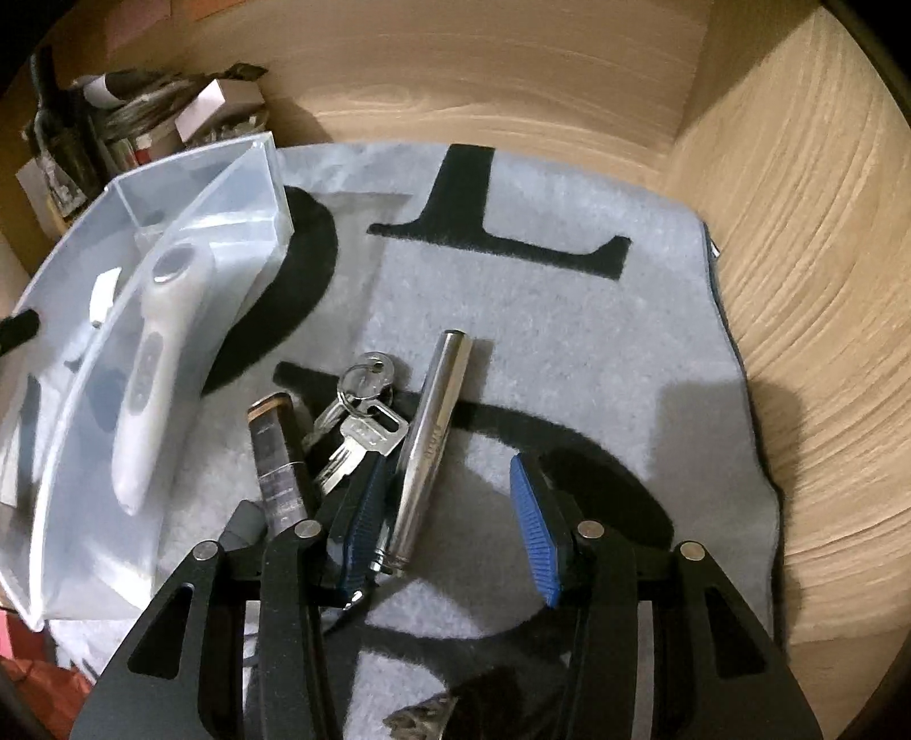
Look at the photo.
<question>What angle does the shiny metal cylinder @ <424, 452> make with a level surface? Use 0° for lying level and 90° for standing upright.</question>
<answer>4 degrees</answer>
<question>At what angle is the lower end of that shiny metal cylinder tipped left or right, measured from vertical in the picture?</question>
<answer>Left by 13 degrees</answer>
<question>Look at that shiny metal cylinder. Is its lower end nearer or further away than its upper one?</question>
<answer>Nearer</answer>
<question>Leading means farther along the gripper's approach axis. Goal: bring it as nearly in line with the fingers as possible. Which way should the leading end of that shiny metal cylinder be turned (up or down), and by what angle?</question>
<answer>Turn it down by 48 degrees</answer>
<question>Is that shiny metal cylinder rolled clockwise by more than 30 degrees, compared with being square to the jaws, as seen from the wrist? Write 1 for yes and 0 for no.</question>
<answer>0</answer>
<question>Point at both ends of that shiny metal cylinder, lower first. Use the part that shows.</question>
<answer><396, 574> and <453, 328></answer>
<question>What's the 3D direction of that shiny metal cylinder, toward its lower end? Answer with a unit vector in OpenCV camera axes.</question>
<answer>[-0.19, 0.86, -0.47]</answer>
